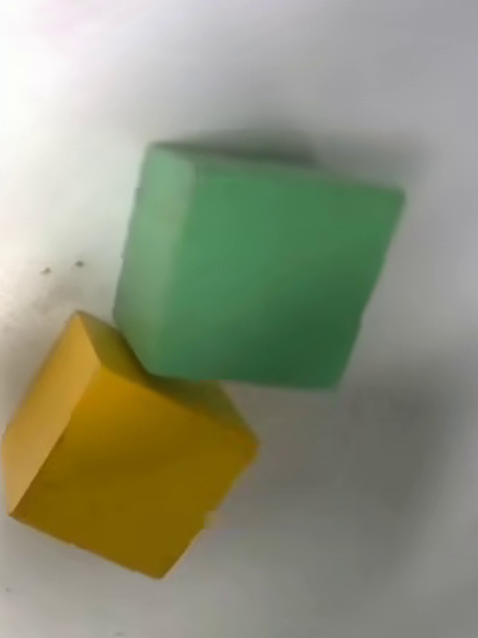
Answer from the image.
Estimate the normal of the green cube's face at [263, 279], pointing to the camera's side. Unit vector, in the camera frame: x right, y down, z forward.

(0.26, 0.29, -0.92)

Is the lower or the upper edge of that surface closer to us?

the upper edge

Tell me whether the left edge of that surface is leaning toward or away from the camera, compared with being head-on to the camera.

toward the camera

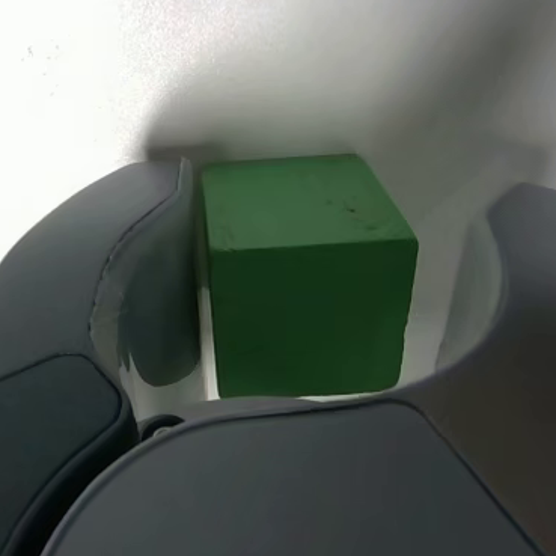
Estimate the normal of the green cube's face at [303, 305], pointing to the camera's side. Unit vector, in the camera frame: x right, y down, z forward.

(0.10, 0.47, -0.88)

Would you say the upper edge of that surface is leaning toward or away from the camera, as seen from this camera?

toward the camera

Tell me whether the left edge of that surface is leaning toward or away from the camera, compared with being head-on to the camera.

toward the camera

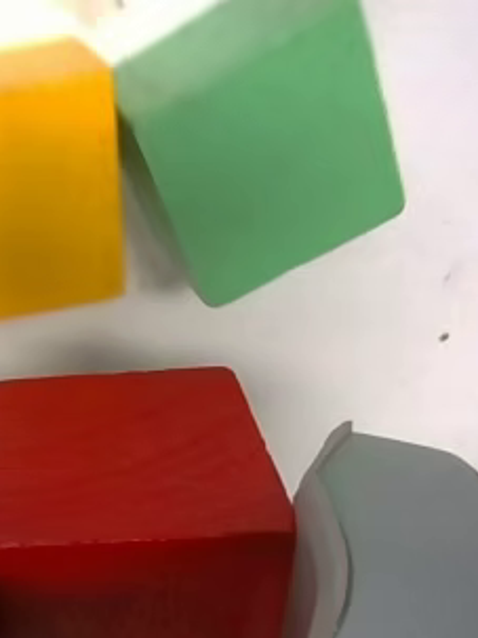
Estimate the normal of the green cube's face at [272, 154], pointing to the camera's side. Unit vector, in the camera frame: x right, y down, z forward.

(0.32, 0.37, -0.87)

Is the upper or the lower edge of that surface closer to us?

the upper edge

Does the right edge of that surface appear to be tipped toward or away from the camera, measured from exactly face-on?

away from the camera

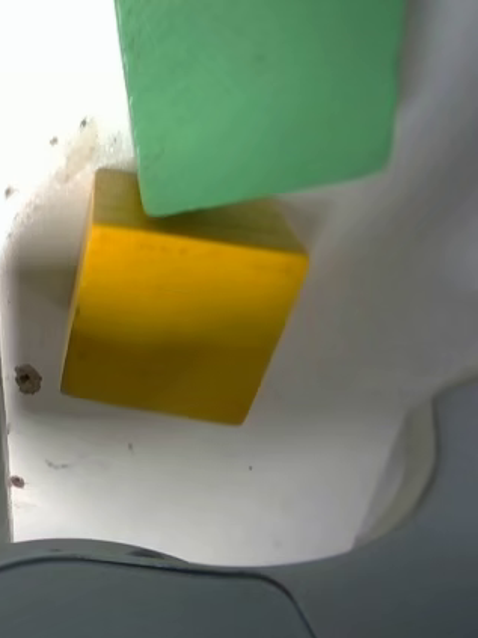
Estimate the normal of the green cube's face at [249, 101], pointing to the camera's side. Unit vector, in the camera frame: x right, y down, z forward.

(0.13, 0.48, -0.87)

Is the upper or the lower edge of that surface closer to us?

the upper edge

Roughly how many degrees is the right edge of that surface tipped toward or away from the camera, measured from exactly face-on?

away from the camera by 9°

